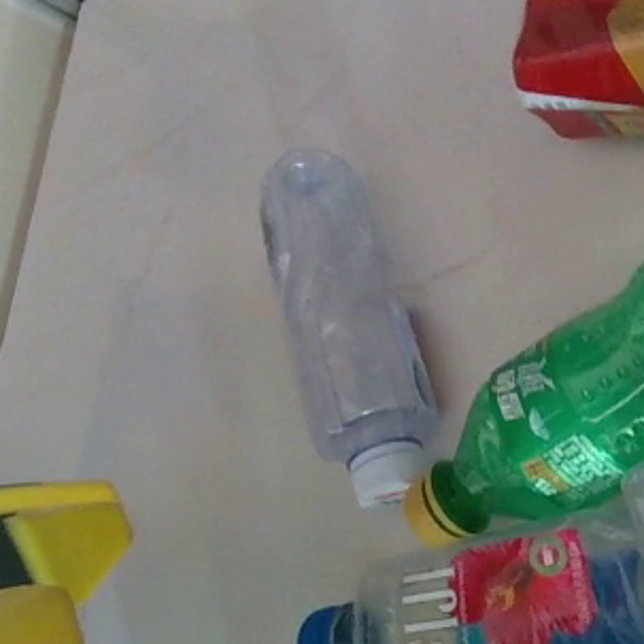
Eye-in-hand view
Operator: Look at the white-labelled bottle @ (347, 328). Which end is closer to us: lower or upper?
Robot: lower
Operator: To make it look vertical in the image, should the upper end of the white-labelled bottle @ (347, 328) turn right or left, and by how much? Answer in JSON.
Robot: {"turn": "right", "degrees": 15}
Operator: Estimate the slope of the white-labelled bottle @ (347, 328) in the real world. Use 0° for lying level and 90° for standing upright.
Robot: 1 degree
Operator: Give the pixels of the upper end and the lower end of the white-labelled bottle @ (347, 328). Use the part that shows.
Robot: (301, 149) and (393, 503)
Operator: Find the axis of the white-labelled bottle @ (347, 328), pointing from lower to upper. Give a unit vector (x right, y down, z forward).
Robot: [-0.20, -0.84, 0.50]
